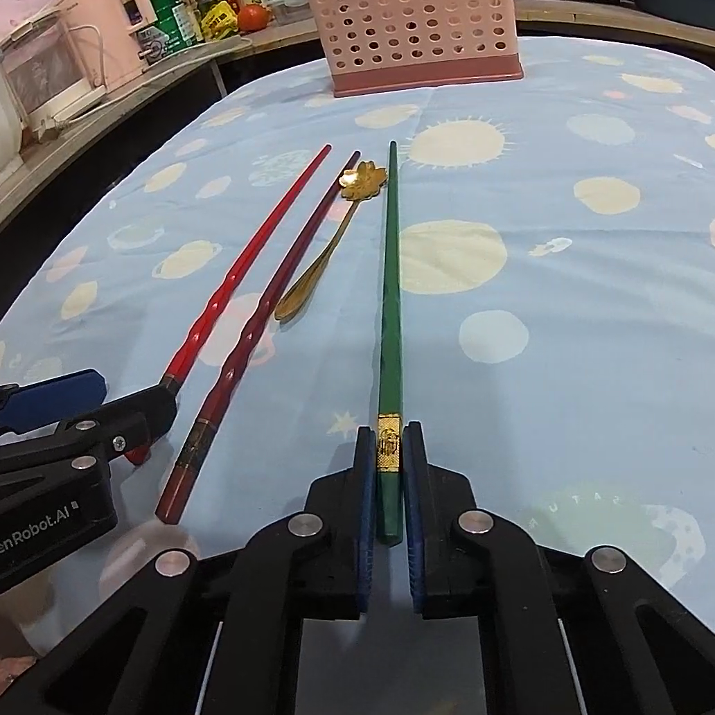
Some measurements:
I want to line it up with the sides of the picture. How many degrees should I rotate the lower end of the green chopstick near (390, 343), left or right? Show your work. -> Ends: lower (387, 545); upper (393, 140)
Result: Turn it right by 1 degree
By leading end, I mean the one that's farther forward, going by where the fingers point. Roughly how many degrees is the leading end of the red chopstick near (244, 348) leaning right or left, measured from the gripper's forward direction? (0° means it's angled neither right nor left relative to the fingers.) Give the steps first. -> Ends: upper (339, 180); lower (164, 522)
Axis, lower to upper (right, down, forward): x=0.27, y=-0.80, z=0.54
Fingers: x=0.07, y=-0.31, z=0.95
Result: Right by 16 degrees
